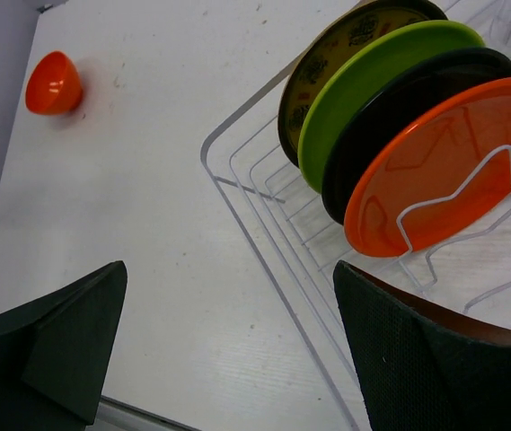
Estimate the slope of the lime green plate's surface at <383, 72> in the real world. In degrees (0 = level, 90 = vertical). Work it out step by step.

Normal (right, down, forward): x=0.33, y=0.70, z=-0.63
Up: x=-0.44, y=-0.23, z=-0.87
Result: 76°.

